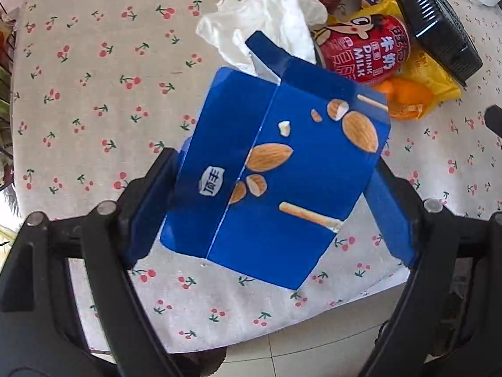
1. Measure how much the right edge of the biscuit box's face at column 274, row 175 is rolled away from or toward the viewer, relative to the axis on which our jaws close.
toward by 1°
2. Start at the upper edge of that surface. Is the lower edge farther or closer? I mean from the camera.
farther
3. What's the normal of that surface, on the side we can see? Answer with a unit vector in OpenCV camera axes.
[-0.07, 0.34, -0.94]
